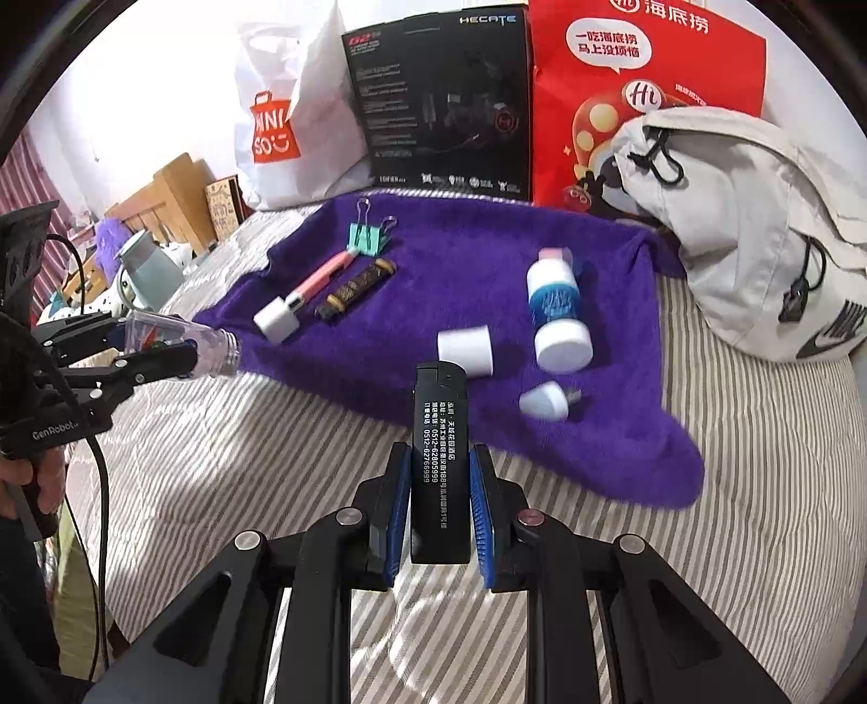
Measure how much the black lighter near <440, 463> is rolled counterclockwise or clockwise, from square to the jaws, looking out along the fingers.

2° CW

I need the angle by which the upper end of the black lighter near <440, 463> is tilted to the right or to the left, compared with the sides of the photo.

2° right

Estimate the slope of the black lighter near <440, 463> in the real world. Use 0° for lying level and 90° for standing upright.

7°

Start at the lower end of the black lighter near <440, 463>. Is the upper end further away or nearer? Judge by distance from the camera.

Further away

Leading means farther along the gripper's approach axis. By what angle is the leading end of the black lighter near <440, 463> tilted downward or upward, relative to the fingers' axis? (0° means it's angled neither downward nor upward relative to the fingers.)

48° up

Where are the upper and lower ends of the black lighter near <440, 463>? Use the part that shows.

<443, 361> and <437, 564>

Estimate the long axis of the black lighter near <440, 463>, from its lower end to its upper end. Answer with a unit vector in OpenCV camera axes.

(0.04, -0.87, 0.49)

